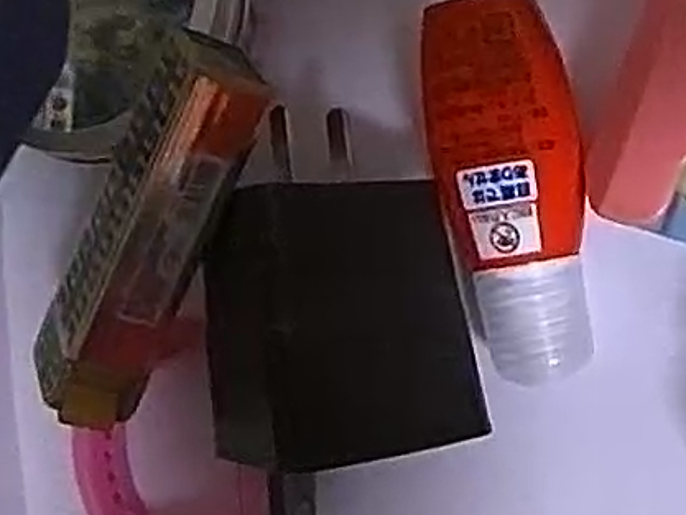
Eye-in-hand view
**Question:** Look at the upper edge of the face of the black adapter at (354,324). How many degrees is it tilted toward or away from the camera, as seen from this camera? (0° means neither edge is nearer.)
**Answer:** Away from the camera by 5°.

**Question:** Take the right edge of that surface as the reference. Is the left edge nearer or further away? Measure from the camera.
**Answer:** Nearer.

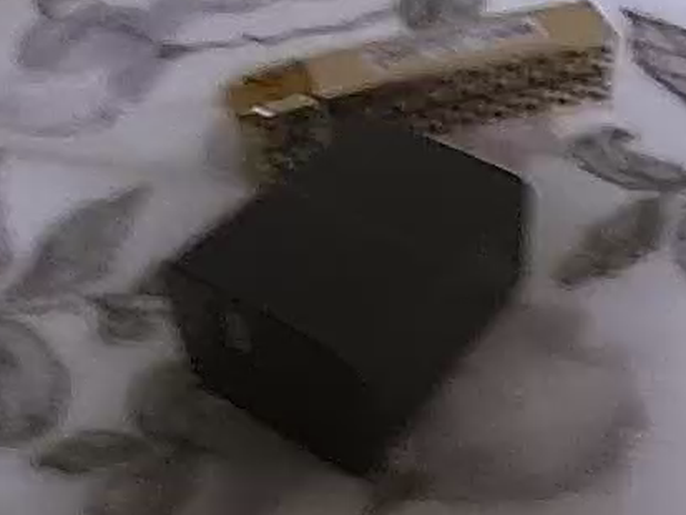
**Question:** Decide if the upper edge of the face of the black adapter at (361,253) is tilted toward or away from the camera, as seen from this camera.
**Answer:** Away from the camera.

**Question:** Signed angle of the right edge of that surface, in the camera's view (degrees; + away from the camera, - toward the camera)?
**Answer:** -5

